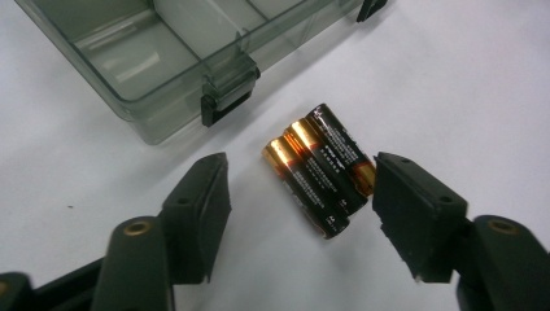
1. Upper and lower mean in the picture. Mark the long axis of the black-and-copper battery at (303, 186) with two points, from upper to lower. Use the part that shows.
(270, 141) and (337, 234)
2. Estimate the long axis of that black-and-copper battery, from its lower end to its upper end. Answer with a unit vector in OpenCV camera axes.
(-0.58, -0.81, 0.14)
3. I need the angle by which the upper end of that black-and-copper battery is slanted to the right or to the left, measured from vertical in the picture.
36 deg left.
